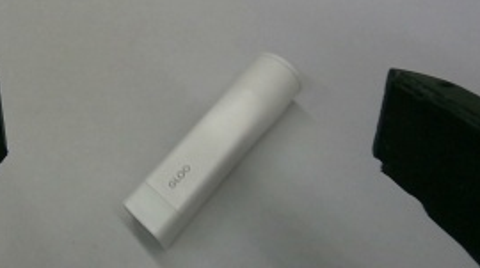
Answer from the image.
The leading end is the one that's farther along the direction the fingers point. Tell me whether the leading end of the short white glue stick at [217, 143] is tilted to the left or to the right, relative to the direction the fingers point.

right

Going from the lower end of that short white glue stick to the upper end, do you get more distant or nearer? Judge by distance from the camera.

more distant

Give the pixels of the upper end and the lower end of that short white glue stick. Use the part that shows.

[288, 62] and [143, 228]

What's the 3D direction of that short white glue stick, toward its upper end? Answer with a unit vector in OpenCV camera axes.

(0.62, -0.72, 0.32)

